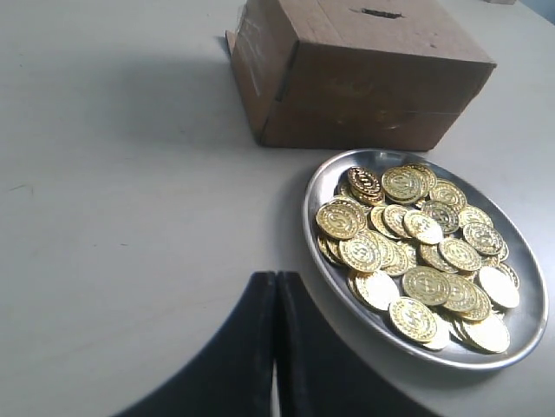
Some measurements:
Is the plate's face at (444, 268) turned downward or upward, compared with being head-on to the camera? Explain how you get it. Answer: Normal (right, down, forward): [0.26, -0.64, -0.73]
Result: upward
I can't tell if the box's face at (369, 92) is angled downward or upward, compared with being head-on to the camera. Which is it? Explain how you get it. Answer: Normal (right, down, forward): [0.25, 0.77, -0.58]
Result: downward
